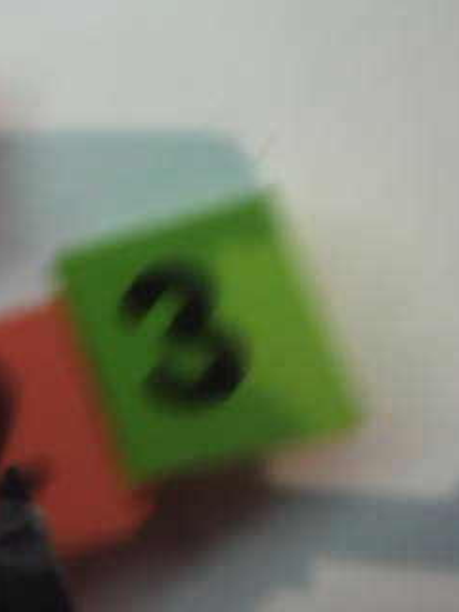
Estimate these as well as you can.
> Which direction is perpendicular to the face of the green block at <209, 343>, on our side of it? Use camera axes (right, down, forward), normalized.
(-0.06, 0.06, -1.00)
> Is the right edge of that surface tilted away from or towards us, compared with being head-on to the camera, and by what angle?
5 deg towards
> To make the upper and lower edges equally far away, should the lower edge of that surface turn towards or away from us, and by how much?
Turn it 6 deg towards us
